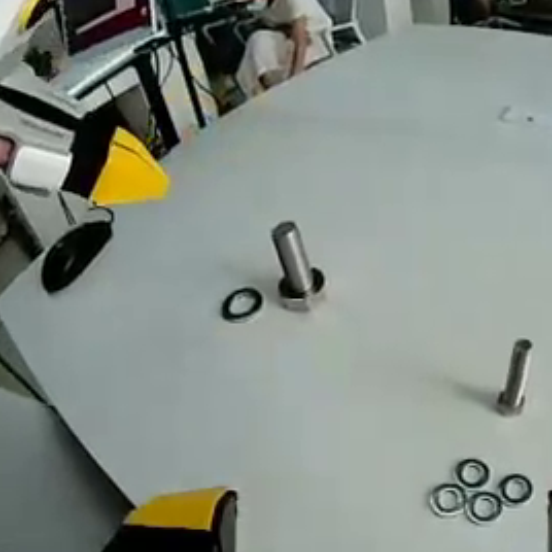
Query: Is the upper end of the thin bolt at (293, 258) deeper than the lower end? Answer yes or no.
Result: No.
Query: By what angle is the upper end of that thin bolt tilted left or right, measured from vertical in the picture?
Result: Left by 19 degrees.
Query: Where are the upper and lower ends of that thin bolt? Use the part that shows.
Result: (281, 223) and (305, 294)
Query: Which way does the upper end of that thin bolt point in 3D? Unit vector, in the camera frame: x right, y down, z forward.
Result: (-0.29, -0.76, -0.58)
